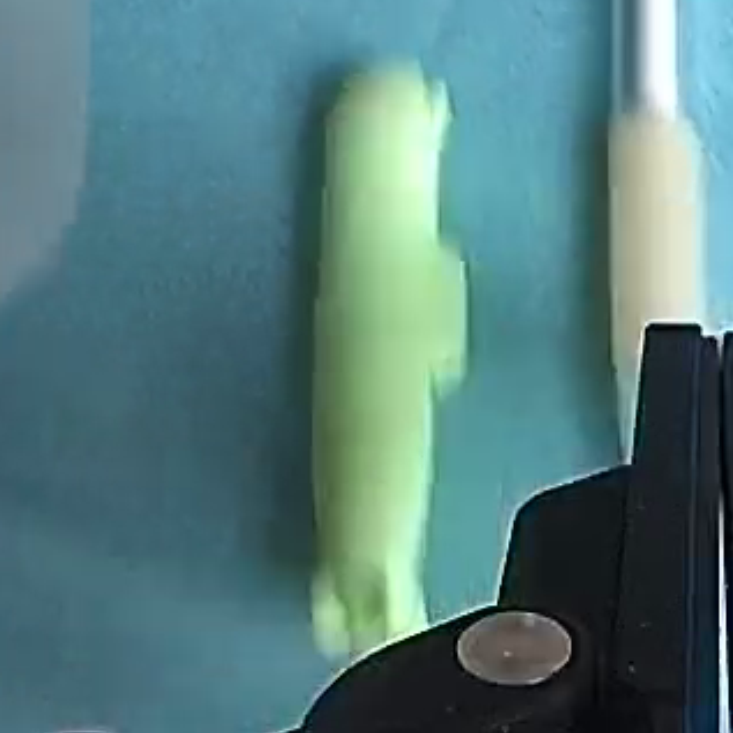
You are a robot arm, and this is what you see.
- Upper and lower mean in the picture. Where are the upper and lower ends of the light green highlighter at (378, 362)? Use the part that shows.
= (393, 61) and (374, 661)
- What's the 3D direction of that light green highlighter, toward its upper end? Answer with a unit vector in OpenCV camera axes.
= [0.05, -0.97, 0.25]
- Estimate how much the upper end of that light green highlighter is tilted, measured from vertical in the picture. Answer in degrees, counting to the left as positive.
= -2
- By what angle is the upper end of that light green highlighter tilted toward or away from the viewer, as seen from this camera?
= 15 degrees away
